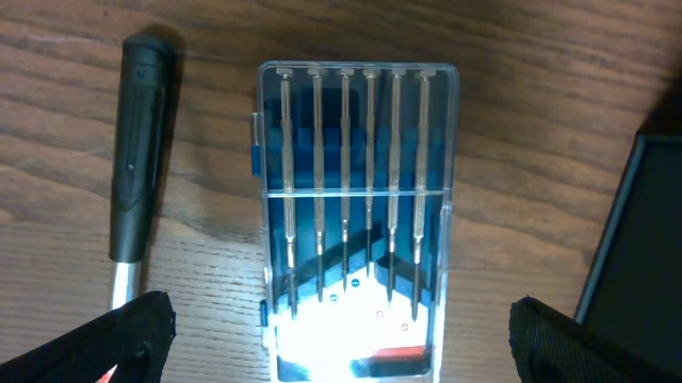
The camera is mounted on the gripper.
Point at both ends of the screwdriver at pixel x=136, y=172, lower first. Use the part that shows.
x=121, y=308 and x=152, y=36
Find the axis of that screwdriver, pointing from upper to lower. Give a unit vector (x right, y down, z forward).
[-0.19, 0.97, 0.14]
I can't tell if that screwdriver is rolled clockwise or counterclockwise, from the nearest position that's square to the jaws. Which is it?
Clockwise.
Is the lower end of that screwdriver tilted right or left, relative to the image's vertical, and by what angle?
6 degrees left.
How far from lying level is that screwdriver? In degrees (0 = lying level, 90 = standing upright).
2 degrees.
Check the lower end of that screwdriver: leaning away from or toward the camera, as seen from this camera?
Away.
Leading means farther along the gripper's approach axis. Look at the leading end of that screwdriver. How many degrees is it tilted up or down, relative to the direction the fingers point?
72 degrees up.
